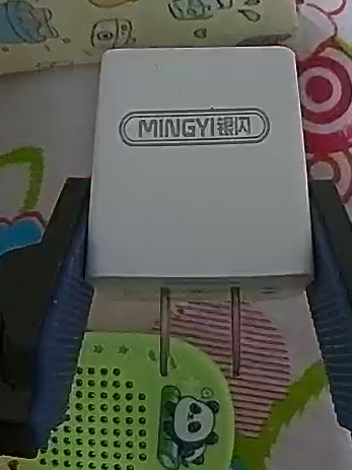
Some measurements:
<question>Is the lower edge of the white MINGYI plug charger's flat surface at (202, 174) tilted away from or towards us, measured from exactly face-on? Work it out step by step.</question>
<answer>Normal (right, down, forward): x=-0.06, y=-0.21, z=-0.98
Result: Towards</answer>
